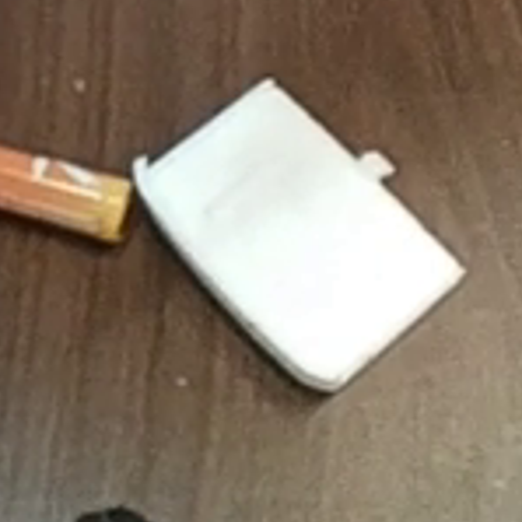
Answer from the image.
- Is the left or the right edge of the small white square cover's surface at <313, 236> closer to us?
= left
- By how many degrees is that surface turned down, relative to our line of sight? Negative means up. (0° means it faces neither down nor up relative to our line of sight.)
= -32
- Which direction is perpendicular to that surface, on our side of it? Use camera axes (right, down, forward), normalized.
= x=0.15, y=-0.50, z=-0.85
